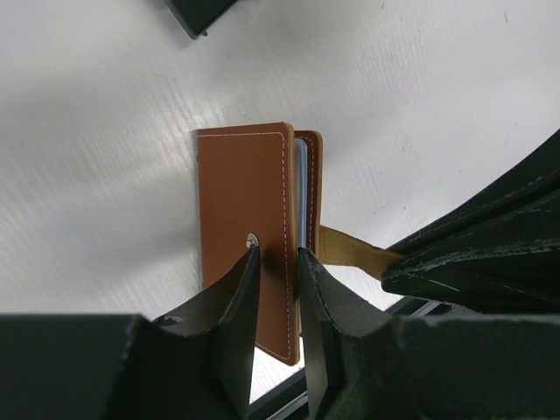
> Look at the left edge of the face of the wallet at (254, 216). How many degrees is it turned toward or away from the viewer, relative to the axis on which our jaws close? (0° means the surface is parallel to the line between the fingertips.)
away from the viewer by 49°
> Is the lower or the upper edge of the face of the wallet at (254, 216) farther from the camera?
the lower edge
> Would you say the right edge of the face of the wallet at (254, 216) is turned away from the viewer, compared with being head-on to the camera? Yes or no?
no
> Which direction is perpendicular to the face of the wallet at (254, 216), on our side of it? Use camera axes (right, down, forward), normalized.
(-0.77, 0.12, -0.63)
